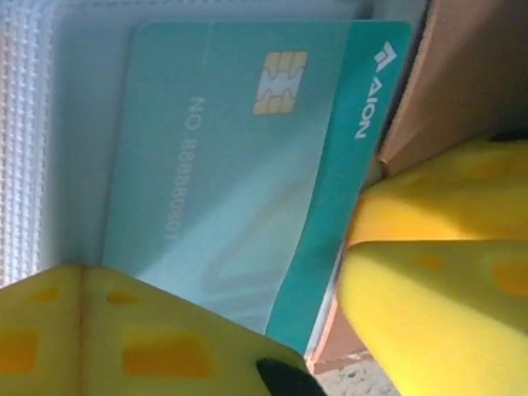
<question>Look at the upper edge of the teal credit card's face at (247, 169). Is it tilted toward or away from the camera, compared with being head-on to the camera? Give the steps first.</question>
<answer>Normal (right, down, forward): (0.58, 0.51, -0.64)
Result: toward the camera</answer>
